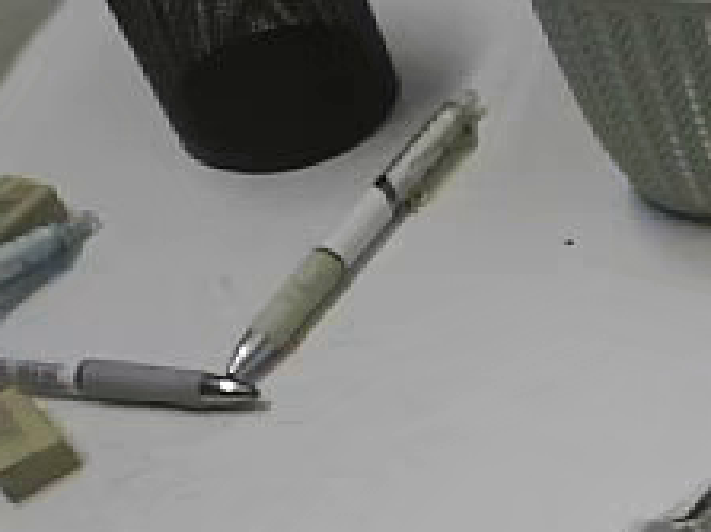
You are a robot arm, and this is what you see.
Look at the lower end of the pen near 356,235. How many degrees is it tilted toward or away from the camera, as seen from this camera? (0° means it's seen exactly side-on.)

34 deg toward

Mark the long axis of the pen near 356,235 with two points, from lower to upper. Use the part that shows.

232,377 and 477,97

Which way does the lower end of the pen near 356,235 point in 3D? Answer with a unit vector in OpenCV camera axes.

x=-0.53, y=0.65, z=-0.54

